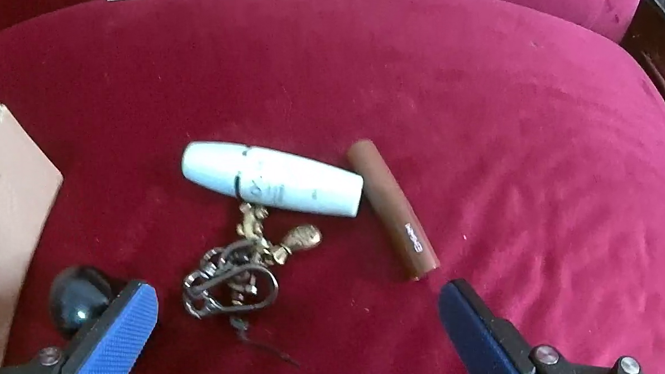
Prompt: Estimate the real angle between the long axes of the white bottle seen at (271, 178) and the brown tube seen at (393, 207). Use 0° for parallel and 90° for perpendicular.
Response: 53 deg.

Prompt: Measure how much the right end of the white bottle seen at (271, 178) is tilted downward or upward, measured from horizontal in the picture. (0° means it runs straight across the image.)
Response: Down by 13 deg.

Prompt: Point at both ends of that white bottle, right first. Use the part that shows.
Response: (360, 198) and (182, 158)

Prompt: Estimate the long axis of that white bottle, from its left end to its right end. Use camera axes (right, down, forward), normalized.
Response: [0.97, 0.22, -0.02]

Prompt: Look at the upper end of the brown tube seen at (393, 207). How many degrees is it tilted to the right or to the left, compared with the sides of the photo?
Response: Left by 30 deg.

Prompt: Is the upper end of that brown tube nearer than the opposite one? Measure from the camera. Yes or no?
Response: No.

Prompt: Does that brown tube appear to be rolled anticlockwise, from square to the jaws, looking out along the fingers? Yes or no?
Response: Yes.

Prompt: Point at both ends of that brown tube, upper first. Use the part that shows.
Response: (355, 143) and (429, 272)

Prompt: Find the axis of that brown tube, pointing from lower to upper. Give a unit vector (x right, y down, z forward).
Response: [-0.42, -0.80, 0.42]

